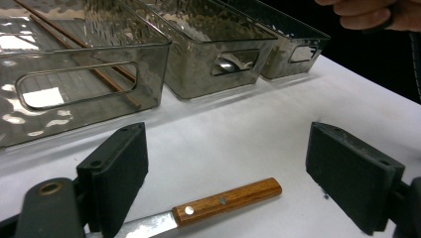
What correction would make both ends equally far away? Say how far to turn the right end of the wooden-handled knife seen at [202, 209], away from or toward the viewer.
turn it toward the viewer by 25°

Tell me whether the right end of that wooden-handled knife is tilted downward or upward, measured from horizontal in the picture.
upward

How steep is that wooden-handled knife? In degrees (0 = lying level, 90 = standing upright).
0°

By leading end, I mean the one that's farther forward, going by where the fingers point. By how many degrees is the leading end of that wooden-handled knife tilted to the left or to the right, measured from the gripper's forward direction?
to the right by 62°

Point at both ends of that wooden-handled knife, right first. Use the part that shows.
[280, 185] and [115, 235]

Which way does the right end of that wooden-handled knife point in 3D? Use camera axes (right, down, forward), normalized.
x=0.88, y=-0.08, z=0.47

